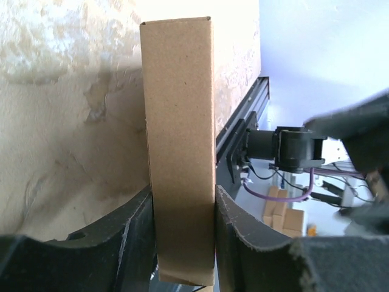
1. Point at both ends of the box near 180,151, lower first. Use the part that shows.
186,287 and 174,17
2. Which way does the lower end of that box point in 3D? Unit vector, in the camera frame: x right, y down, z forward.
(0.03, 0.96, 0.26)
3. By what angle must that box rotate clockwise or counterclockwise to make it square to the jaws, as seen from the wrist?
Turn it 2° CW.
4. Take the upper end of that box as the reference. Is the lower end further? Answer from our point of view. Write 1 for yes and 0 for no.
1
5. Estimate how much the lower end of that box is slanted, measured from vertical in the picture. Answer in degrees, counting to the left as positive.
-3
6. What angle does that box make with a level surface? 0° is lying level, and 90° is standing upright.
1°.
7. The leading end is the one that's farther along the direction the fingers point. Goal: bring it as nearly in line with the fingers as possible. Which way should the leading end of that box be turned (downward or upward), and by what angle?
Turn it 57° down.
